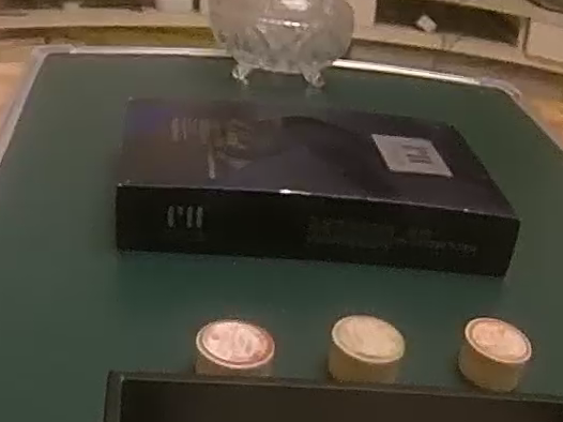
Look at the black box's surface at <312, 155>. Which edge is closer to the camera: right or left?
left
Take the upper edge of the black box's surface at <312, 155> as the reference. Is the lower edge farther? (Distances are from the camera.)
no
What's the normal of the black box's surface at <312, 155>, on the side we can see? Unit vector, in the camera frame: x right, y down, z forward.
(0.12, -0.87, -0.47)
